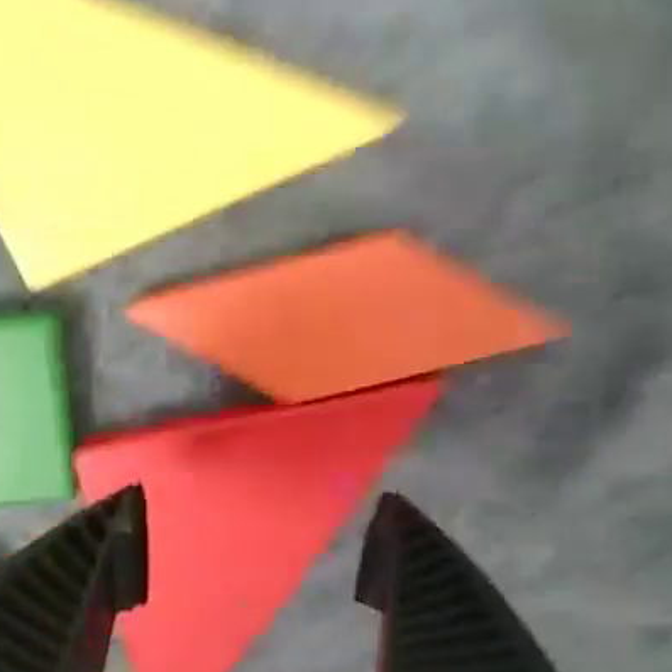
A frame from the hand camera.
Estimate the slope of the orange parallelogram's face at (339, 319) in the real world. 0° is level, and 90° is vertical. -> 2 degrees.
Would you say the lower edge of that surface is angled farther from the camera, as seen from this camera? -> Yep.
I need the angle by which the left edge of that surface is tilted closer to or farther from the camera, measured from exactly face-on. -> 8 degrees closer.
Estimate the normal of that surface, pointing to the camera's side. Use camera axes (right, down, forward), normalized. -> [0.14, 0.19, -0.97]
